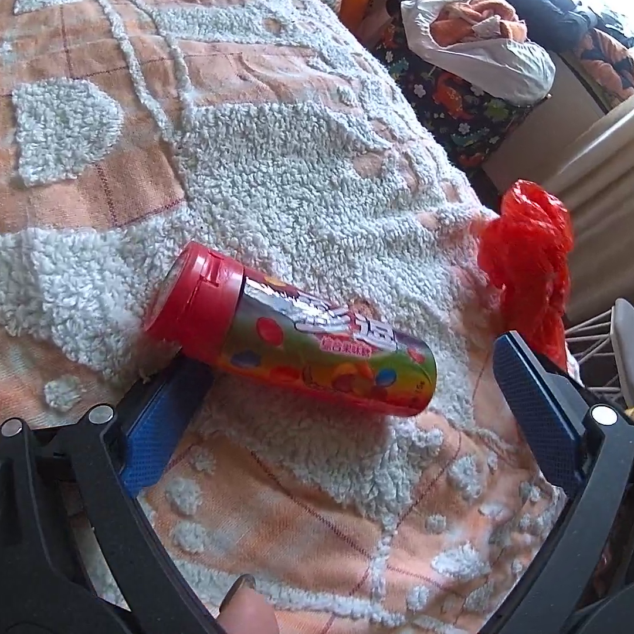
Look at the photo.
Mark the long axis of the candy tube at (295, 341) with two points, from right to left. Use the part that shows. (436, 387) and (159, 283)
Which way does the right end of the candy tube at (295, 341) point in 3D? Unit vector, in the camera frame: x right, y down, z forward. [0.83, 0.35, 0.43]
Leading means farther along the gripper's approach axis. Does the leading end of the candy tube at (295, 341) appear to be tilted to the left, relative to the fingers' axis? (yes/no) No.
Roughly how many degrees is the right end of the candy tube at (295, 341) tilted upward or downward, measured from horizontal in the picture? 21° downward.
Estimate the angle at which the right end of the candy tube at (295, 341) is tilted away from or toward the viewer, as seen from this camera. 29° away from the viewer.
